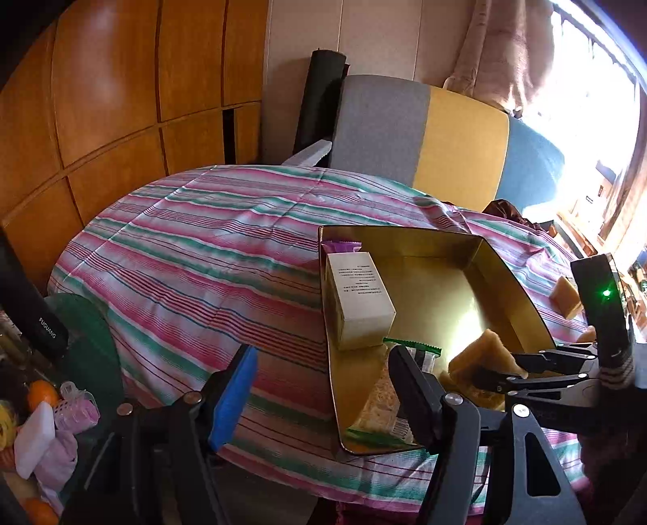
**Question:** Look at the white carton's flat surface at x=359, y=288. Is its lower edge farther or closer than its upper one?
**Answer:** Closer

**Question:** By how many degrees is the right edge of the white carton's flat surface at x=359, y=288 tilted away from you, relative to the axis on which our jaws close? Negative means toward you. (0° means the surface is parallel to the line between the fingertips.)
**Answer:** 2

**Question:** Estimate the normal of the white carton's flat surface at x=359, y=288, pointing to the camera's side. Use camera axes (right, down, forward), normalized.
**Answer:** x=0.06, y=-0.78, z=-0.62

